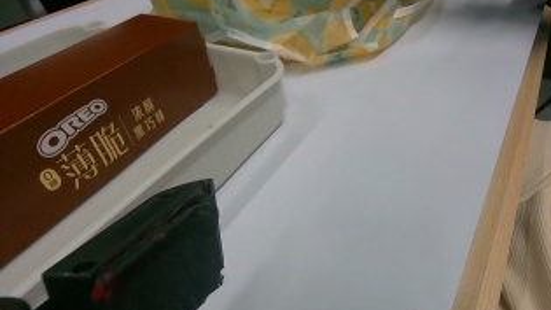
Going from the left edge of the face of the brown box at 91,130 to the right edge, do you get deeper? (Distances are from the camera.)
yes

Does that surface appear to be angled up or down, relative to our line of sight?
down

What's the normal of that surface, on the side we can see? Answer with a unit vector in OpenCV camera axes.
(0.84, 0.20, -0.50)

